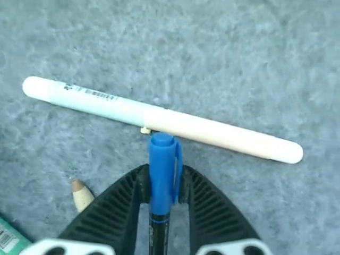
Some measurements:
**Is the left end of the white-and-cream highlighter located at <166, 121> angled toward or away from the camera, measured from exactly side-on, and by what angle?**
4 degrees away

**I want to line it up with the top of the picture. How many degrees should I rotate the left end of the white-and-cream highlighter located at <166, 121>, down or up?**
Turn it 15 degrees down

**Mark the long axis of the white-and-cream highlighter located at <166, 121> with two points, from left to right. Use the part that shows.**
<23, 82> and <302, 157>

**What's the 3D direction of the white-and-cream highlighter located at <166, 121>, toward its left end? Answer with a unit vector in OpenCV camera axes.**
x=-0.97, y=-0.26, z=0.03

